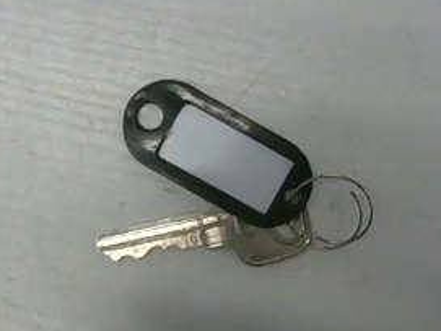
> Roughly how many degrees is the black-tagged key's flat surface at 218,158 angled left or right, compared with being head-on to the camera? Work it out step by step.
Normal (right, down, forward): x=-0.04, y=-0.02, z=-1.00
Result: Left by 3 degrees
